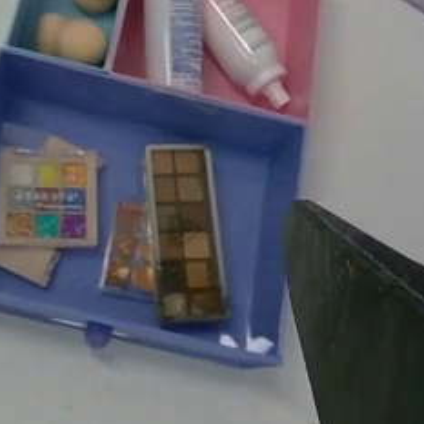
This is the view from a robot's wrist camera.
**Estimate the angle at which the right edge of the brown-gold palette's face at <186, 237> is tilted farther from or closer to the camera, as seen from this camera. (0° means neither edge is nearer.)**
15° farther from the camera

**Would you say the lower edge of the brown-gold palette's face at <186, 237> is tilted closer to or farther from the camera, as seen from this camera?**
closer to the camera

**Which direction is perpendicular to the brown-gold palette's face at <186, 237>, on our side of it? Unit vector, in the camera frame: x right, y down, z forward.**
(0.29, -0.24, -0.93)

